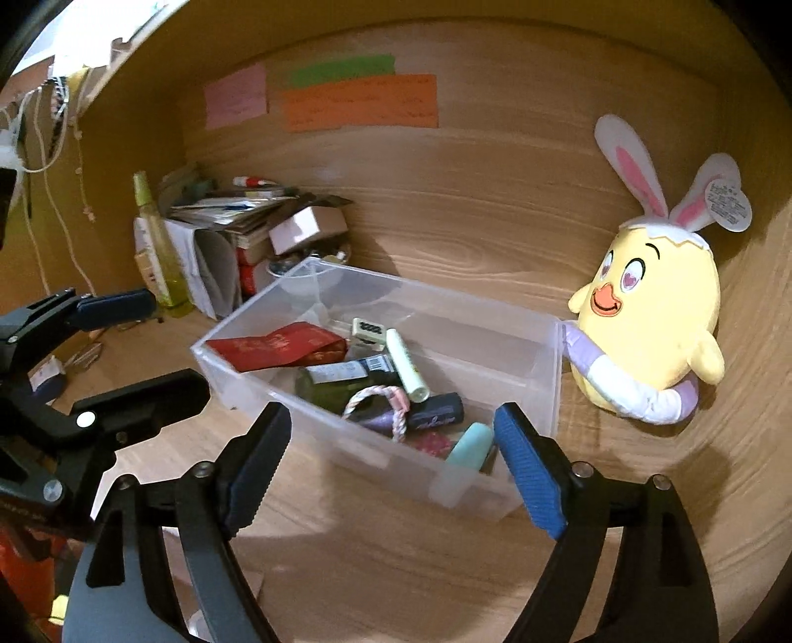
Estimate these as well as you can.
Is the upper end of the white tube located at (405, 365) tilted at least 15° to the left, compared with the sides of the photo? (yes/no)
Yes
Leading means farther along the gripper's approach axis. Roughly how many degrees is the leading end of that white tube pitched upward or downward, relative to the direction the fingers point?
10° upward
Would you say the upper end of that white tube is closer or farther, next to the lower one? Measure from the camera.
Farther
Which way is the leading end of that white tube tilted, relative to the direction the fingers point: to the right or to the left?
To the left
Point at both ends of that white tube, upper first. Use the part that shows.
(388, 329) and (422, 402)
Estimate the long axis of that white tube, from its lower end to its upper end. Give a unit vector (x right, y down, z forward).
[-0.22, -0.39, 0.89]
